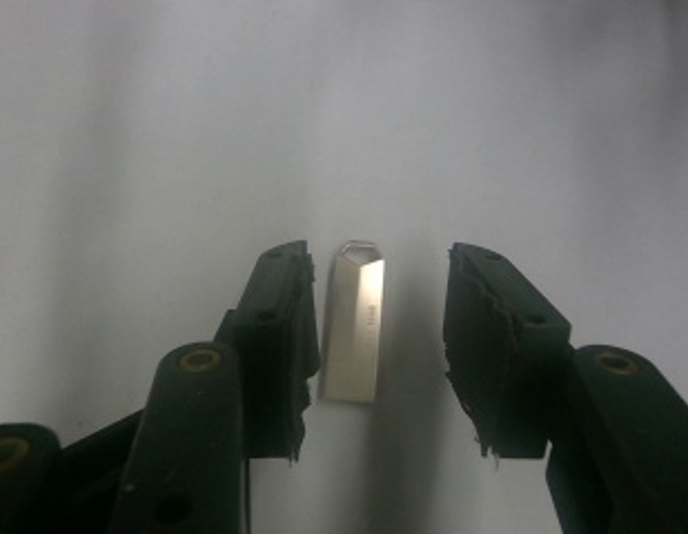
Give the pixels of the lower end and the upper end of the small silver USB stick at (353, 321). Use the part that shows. (343, 403) and (362, 242)
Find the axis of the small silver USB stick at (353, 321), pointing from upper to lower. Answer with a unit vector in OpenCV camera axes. x=-0.12, y=0.96, z=-0.24
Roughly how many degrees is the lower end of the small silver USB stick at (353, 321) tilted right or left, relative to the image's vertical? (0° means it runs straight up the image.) 7° left
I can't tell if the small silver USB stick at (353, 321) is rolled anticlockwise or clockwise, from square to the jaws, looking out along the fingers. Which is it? clockwise
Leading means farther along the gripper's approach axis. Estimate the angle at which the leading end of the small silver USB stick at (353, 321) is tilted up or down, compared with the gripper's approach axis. 59° up
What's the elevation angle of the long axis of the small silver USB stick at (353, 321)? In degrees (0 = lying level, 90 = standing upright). 1°
